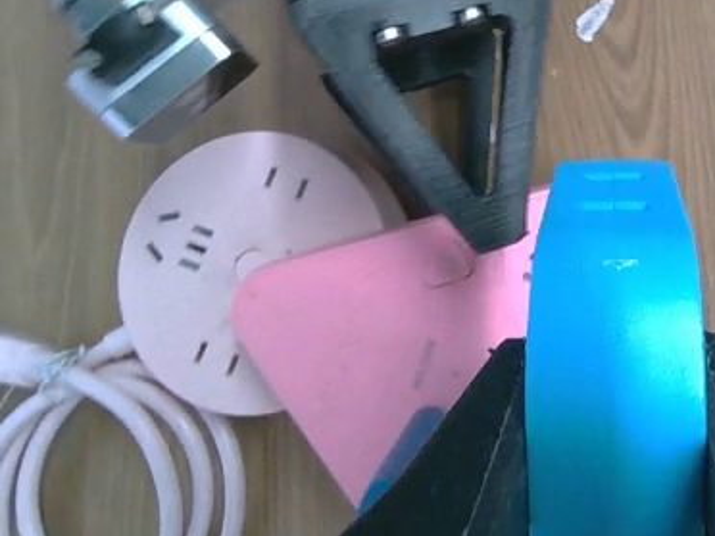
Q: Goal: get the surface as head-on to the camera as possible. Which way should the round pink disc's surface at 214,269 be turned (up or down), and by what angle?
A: Turn it up by 4°
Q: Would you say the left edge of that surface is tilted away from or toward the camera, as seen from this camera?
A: Away
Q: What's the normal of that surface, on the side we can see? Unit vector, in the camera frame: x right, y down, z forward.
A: x=-0.38, y=0.08, z=-0.92
